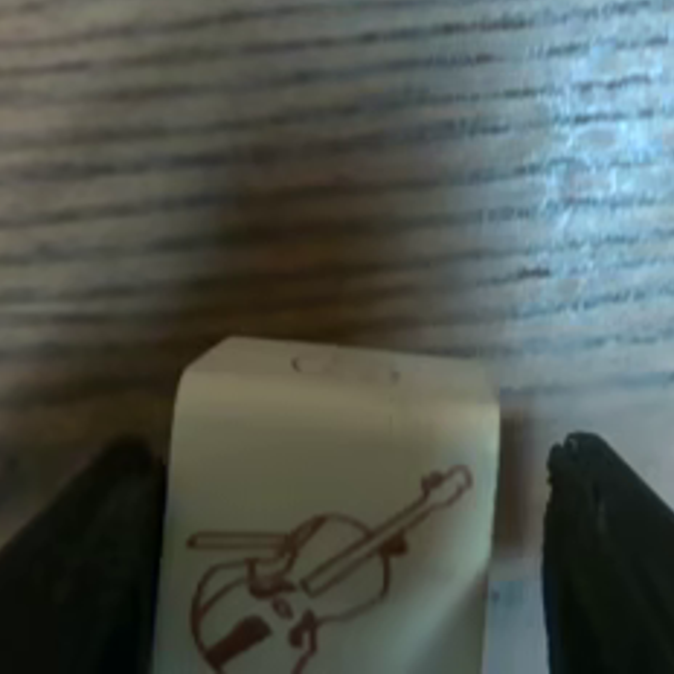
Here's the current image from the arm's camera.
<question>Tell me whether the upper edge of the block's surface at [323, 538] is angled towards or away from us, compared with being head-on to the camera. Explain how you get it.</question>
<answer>Normal (right, down, forward): (-0.04, 0.13, -0.99)
Result: Towards us.</answer>
